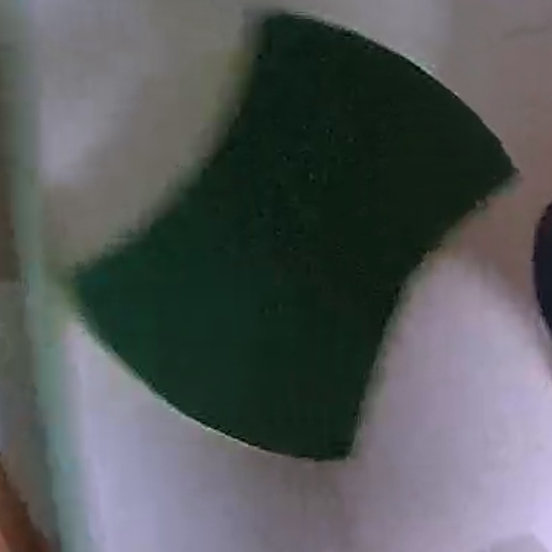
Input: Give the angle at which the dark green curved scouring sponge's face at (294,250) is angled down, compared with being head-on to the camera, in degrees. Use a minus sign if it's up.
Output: -6
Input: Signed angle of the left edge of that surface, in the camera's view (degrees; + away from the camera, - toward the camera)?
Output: -11
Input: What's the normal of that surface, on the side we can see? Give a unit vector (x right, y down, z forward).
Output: (0.18, -0.08, -0.98)
